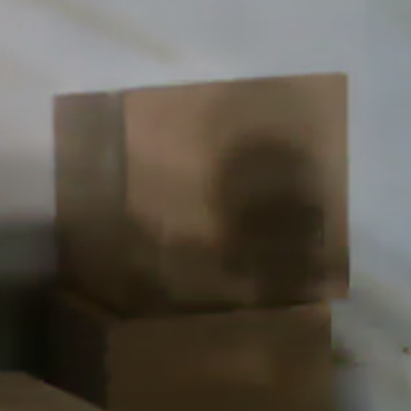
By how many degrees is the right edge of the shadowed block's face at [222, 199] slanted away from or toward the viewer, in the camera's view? 25 degrees away from the viewer
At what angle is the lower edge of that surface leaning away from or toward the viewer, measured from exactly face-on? 6 degrees away from the viewer
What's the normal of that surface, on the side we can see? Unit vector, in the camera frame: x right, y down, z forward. [0.42, 0.09, -0.90]
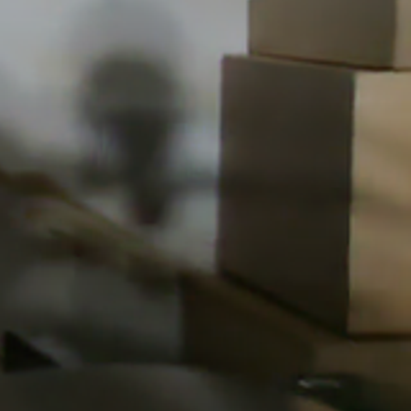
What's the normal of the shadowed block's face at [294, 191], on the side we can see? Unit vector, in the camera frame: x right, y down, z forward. [-0.90, 0.04, -0.44]
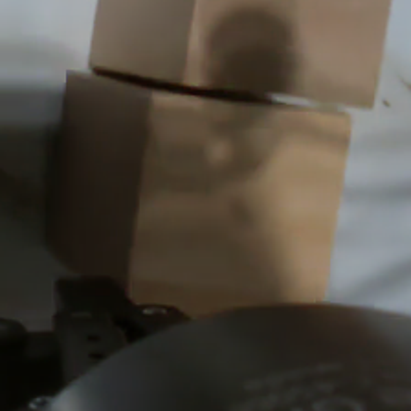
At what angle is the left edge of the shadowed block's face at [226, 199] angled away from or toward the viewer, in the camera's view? 32 degrees toward the viewer
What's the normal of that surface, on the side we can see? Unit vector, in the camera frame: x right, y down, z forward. [0.50, 0.24, -0.83]
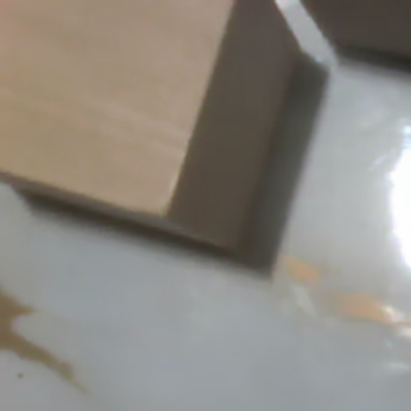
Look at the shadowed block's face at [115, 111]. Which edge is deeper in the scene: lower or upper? The upper edge
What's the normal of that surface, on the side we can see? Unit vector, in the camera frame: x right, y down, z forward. [-0.30, -0.13, -0.95]
